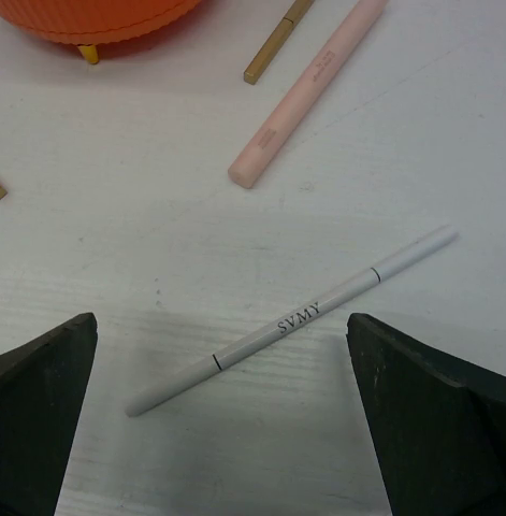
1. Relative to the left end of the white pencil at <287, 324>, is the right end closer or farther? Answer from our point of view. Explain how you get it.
Ends: right <455, 231>; left <125, 412>
Axis, left to right (right, down, forward): [0.87, -0.46, 0.15]
Result: Farther
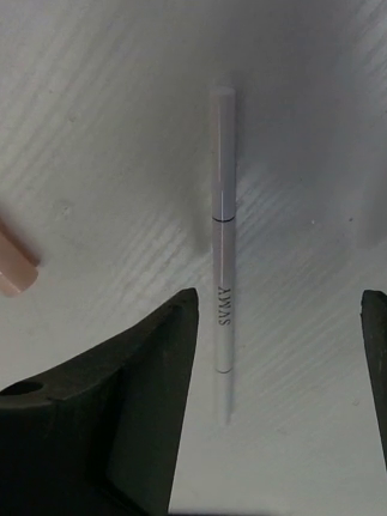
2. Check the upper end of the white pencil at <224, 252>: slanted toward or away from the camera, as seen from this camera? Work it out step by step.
Ends: upper <223, 85>; lower <226, 423>
Axis, lower to upper (right, down, forward): [-0.05, -0.77, -0.64]
Result: Toward the camera
